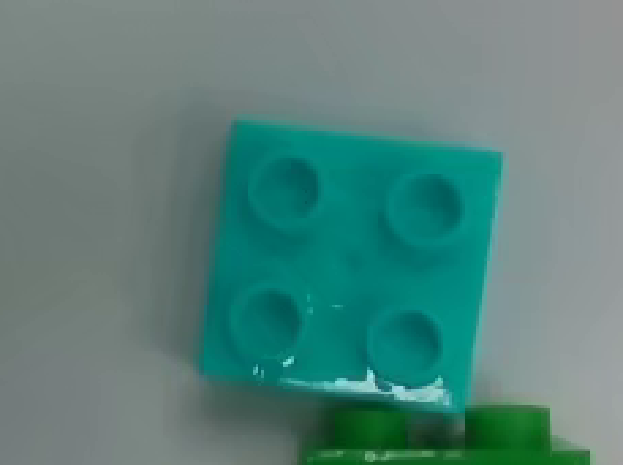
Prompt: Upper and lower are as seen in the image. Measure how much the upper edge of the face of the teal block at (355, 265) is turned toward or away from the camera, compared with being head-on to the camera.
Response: 0°.

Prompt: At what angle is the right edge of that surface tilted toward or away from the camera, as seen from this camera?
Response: Away by 1°.

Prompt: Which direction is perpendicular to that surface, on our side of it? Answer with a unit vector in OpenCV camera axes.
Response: (0.00, -0.02, -1.00)

